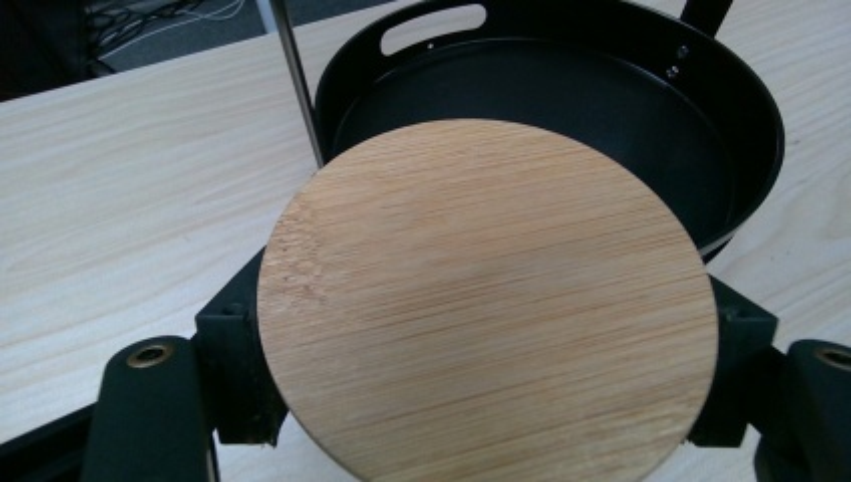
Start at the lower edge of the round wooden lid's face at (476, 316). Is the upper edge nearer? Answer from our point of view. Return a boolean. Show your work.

Normal (right, down, forward): x=0.02, y=-0.50, z=-0.87
Result: False

